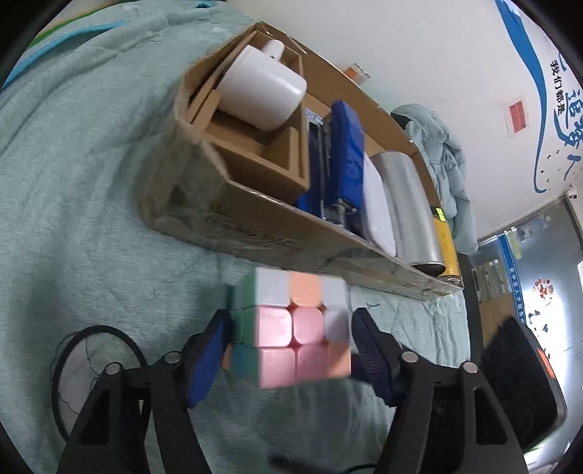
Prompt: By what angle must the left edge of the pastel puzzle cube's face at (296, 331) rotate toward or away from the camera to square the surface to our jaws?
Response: Turn it 29 degrees away from the camera.

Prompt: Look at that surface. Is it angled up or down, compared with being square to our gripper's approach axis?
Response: Up.

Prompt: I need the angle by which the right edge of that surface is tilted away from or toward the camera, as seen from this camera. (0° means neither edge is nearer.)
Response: 31 degrees away.

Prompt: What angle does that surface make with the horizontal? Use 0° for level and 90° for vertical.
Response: 7 degrees.

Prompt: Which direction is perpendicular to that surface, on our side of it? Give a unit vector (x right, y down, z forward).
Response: (0.49, -0.37, -0.79)

